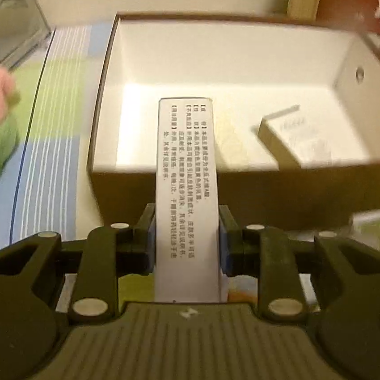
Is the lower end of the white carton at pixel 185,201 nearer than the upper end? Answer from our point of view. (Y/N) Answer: Y
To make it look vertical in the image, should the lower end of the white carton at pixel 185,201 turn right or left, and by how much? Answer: 0°
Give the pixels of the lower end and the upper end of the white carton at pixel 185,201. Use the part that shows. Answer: 186,303 and 184,97
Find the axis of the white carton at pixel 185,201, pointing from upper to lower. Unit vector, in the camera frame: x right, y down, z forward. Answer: [0.01, 0.95, -0.32]
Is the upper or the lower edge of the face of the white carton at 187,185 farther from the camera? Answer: the upper edge
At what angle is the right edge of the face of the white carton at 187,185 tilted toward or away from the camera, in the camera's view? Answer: 1° toward the camera
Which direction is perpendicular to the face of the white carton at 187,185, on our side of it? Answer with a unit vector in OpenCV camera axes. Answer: [-0.01, -0.32, -0.95]
